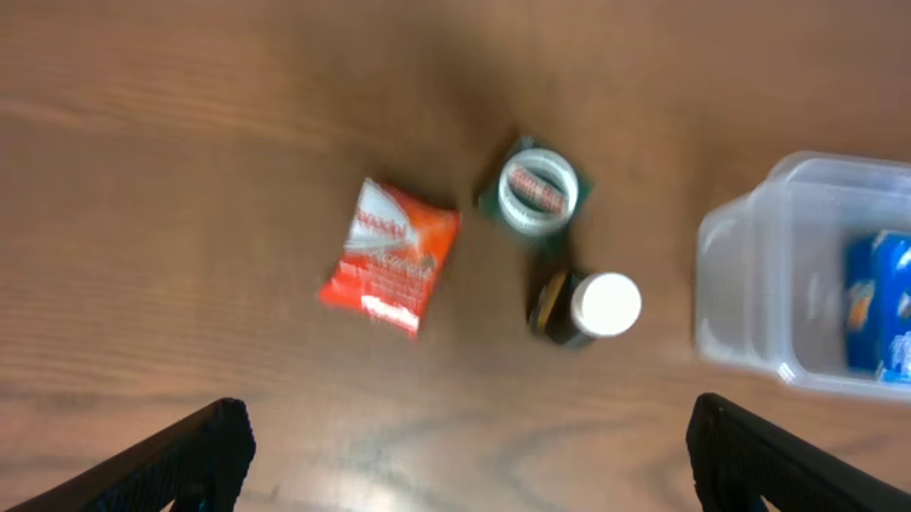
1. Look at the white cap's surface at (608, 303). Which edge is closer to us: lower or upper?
lower
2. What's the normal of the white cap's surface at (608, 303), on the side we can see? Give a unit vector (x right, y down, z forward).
[0.07, -0.23, -0.97]
